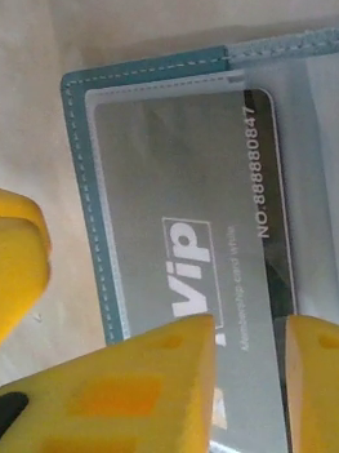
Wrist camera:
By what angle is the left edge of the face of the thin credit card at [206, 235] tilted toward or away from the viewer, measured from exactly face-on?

Away by 43°.

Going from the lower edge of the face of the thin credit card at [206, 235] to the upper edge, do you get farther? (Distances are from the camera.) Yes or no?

No.

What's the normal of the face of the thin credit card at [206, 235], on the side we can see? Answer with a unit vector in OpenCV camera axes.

[-0.70, 0.25, -0.67]

